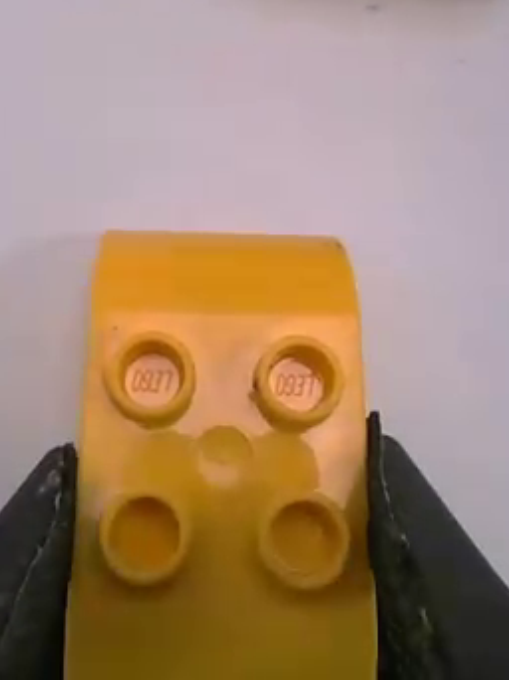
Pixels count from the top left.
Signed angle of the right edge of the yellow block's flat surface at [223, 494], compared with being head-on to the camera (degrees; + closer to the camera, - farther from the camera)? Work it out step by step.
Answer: Normal (right, down, forward): [0.06, -0.17, -0.98]
Result: -1
